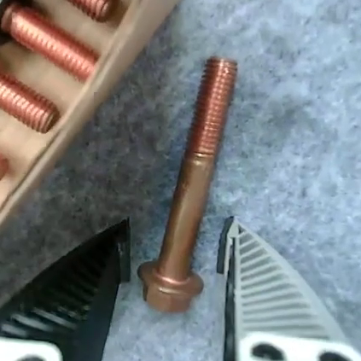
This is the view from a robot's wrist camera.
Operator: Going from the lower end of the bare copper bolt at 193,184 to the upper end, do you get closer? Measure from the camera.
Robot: Yes
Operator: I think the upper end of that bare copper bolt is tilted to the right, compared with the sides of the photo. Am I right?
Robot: Yes
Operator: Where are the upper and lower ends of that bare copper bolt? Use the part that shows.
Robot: 224,58 and 162,311
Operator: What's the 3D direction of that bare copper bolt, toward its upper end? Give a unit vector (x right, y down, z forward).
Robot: x=0.22, y=-0.94, z=-0.25
